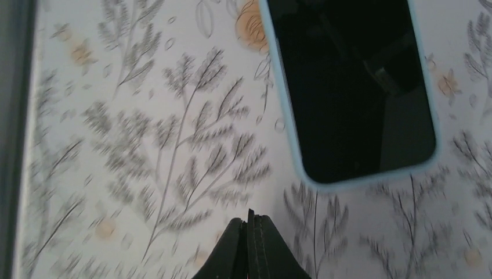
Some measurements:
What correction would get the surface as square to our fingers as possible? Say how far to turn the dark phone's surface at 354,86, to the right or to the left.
Turn it 5 degrees to the left.
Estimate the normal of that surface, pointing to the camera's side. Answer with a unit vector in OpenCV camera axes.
[0.03, 0.00, -1.00]
